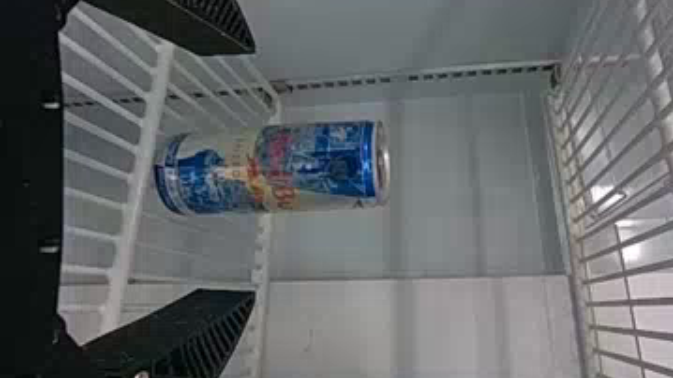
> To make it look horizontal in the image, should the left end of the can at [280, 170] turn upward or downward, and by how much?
Turn it upward by 5°.
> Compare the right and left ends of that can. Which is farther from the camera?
The left end.
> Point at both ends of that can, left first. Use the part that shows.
[154, 182] and [389, 160]
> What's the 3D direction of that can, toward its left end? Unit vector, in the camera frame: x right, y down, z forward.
[-0.97, 0.08, 0.25]
